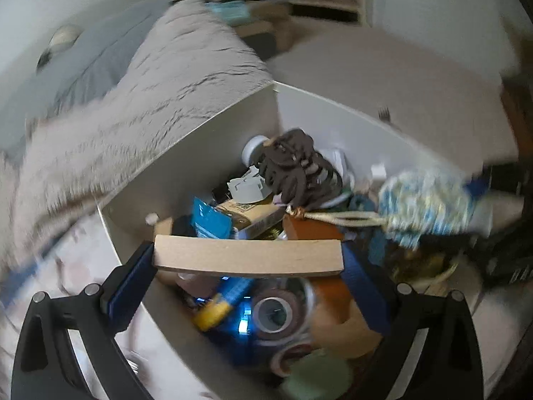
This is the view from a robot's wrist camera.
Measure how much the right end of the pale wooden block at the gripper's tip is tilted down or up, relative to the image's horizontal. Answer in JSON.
{"direction": "down", "degrees": 2}

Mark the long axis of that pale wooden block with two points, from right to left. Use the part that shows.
(343, 257) and (154, 251)

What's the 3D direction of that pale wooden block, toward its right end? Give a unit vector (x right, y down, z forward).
(1.00, 0.03, 0.06)

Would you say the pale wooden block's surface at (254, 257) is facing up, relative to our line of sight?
Yep.

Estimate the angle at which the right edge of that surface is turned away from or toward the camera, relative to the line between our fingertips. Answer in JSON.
{"direction": "toward", "degrees": 2}

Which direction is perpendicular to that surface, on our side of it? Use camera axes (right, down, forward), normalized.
(0.07, -0.43, -0.90)

